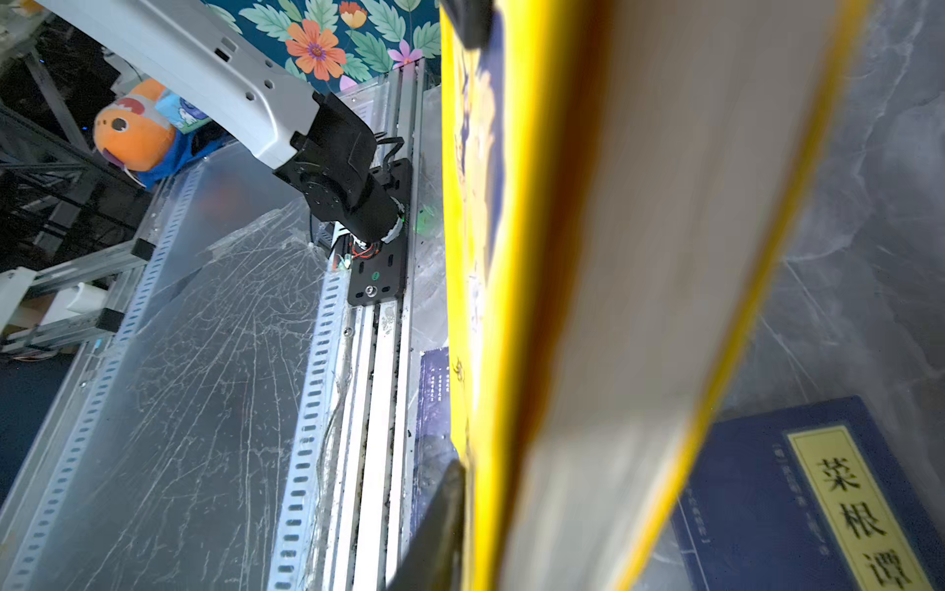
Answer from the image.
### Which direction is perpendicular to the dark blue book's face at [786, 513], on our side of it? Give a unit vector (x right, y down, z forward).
(-0.45, -0.35, -0.83)

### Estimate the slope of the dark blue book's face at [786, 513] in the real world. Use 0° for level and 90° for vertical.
6 deg.

